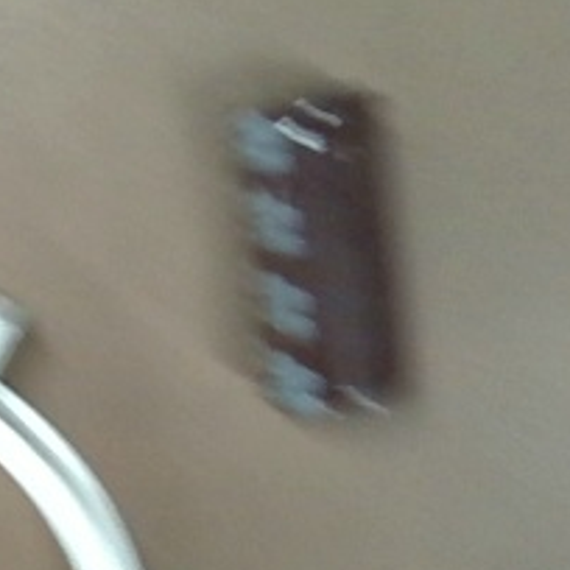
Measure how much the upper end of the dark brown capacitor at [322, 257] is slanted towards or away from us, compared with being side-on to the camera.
1° towards
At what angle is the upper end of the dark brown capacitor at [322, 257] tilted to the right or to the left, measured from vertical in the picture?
3° left
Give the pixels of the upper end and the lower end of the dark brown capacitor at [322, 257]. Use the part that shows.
[313, 94] and [330, 415]
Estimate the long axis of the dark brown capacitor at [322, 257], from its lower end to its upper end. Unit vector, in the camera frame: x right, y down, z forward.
(-0.07, -1.00, -0.03)
